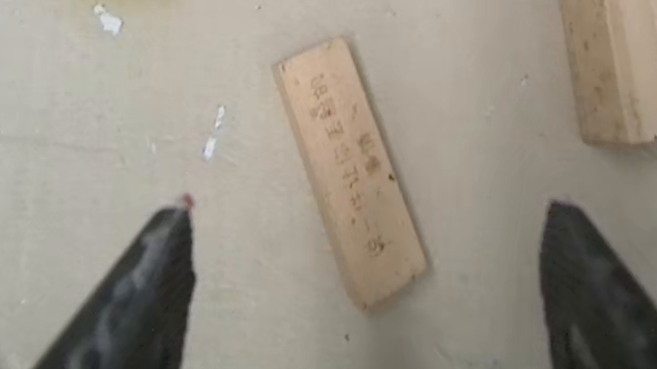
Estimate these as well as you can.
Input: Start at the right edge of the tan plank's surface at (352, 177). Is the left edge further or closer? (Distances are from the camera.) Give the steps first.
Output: Normal (right, down, forward): x=0.23, y=0.10, z=-0.97
Result: Closer
